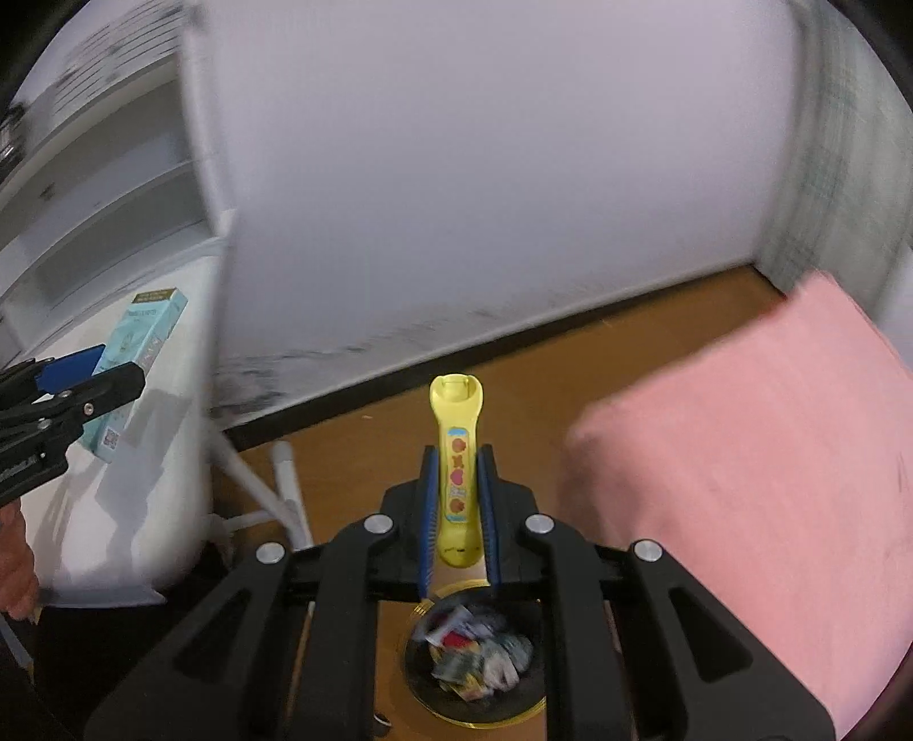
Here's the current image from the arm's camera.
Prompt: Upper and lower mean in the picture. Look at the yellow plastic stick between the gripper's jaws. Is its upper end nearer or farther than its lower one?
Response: farther

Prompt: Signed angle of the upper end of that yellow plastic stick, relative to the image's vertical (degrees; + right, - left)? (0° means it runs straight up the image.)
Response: -1

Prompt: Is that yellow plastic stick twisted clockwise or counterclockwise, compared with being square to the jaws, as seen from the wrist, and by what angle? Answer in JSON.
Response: {"direction": "counterclockwise", "degrees": 1}

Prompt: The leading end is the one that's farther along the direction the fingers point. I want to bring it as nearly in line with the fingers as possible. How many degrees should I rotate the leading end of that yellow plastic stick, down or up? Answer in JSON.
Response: {"turn": "down", "degrees": 48}

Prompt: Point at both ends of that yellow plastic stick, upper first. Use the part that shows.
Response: x=456, y=374 and x=459, y=567

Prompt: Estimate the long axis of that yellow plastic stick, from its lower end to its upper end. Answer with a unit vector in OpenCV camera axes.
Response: (-0.01, -0.89, 0.46)

